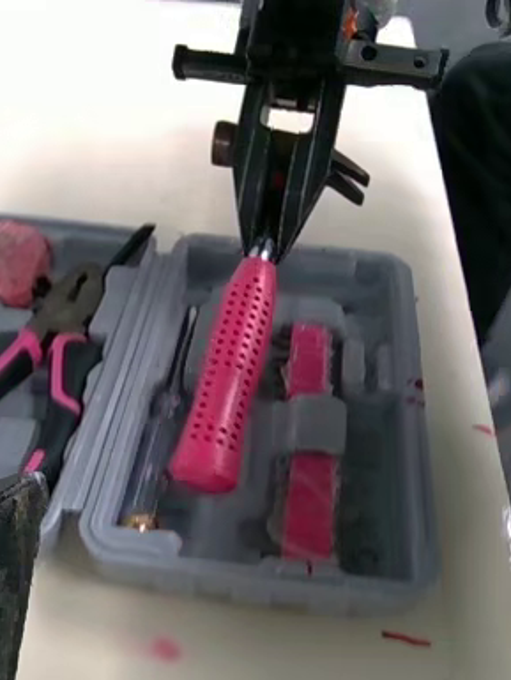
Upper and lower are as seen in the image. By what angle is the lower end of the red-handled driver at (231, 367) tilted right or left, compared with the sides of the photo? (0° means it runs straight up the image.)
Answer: Left by 15 degrees.
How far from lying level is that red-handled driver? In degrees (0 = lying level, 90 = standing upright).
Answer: 3 degrees.
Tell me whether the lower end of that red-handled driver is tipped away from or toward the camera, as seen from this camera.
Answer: Toward the camera.
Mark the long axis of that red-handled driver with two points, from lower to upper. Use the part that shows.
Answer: (198, 490) and (265, 240)
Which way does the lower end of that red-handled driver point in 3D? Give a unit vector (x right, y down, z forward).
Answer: [-0.17, 0.71, -0.68]
